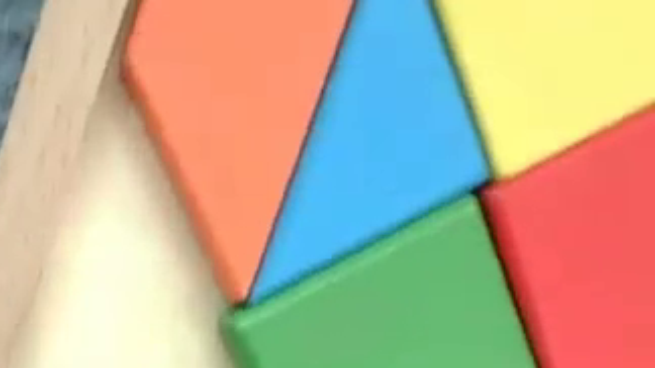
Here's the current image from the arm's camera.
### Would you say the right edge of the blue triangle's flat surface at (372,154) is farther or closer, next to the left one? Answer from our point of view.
farther

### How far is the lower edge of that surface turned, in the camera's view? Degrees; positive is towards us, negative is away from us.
4

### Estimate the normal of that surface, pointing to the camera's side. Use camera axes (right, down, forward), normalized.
[0.30, -0.04, -0.95]

